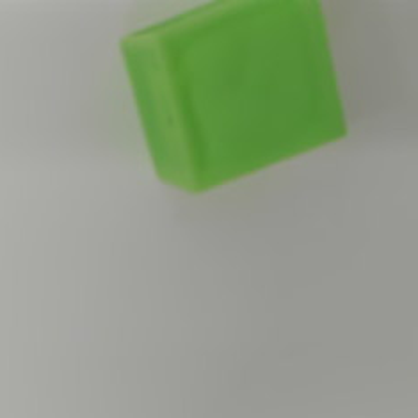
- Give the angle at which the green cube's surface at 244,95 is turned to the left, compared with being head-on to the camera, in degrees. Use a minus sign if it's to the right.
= -16
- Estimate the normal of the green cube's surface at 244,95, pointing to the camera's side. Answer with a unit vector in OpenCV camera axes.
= x=0.26, y=0.13, z=-0.96
